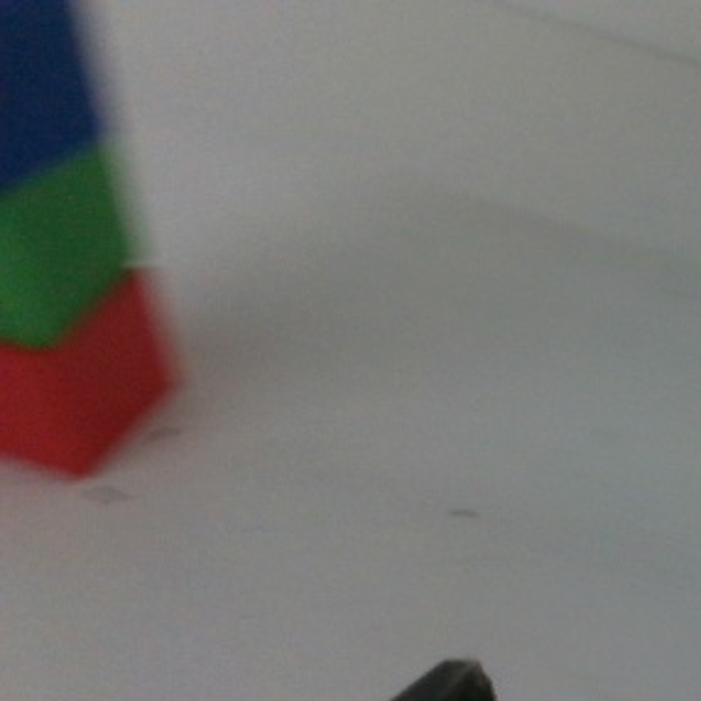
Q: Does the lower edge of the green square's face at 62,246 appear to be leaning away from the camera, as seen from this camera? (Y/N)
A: Y
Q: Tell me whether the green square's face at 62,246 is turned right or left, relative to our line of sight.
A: right
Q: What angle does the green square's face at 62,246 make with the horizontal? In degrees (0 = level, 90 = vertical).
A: 88 degrees
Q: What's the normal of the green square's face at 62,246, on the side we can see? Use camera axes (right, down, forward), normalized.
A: (0.86, 0.24, -0.45)
